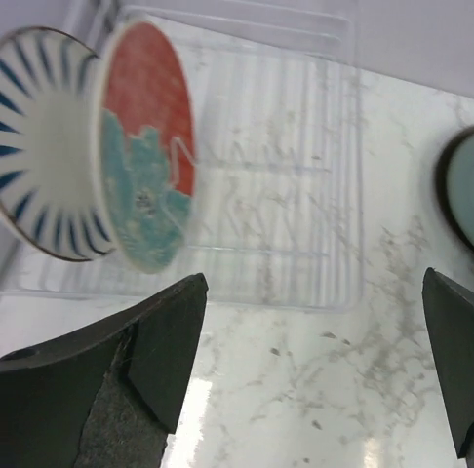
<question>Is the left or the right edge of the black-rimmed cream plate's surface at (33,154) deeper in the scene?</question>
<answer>Right</answer>
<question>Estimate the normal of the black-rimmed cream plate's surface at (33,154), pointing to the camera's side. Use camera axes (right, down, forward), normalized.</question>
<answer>x=0.95, y=-0.01, z=-0.32</answer>
